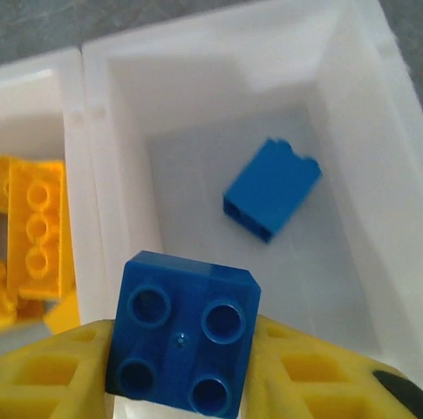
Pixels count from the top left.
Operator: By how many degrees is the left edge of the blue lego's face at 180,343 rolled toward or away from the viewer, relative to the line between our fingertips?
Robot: 7 degrees away from the viewer
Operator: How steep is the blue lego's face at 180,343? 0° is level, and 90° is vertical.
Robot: 11 degrees
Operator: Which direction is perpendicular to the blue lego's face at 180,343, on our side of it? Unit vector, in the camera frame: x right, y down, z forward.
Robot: x=-0.03, y=-0.07, z=-1.00
